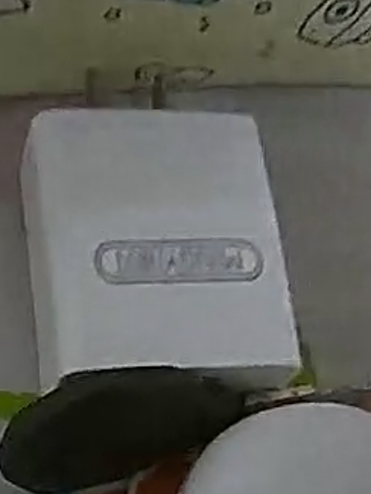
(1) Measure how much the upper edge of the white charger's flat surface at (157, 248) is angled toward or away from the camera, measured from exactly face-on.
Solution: 26° away
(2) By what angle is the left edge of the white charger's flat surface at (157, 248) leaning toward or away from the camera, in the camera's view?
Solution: 14° toward
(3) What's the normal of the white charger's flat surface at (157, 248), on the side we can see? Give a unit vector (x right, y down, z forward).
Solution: x=0.24, y=-0.43, z=-0.87
